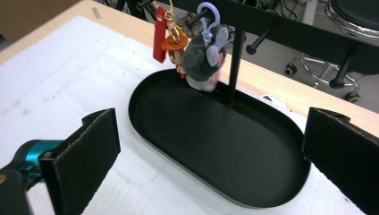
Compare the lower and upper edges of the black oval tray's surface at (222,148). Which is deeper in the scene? Upper.
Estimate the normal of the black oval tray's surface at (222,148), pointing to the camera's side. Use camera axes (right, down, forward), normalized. [-0.07, -0.52, -0.85]
